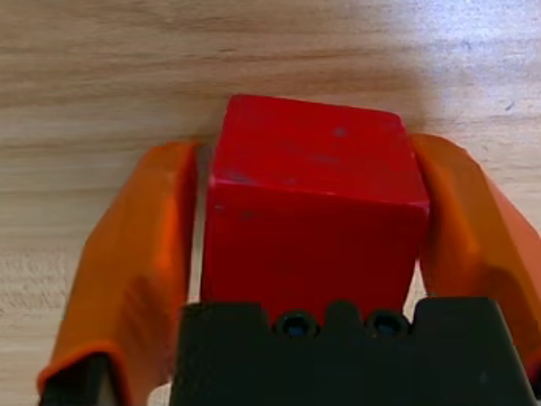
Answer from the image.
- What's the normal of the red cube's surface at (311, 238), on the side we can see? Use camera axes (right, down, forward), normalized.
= [-0.03, 0.56, -0.83]
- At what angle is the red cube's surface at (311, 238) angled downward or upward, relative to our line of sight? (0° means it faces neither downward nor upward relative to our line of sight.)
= 38° downward
